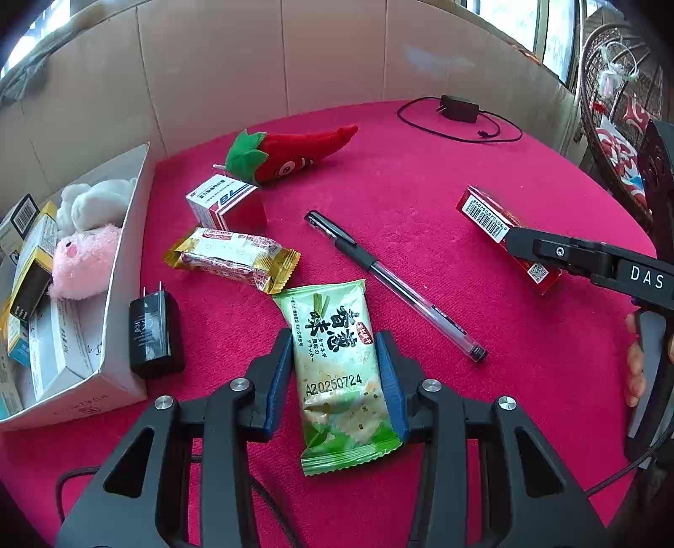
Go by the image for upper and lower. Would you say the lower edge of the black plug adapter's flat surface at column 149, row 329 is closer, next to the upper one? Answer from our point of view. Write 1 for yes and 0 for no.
1
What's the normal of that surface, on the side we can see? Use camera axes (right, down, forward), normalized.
x=0.07, y=-0.62, z=-0.78
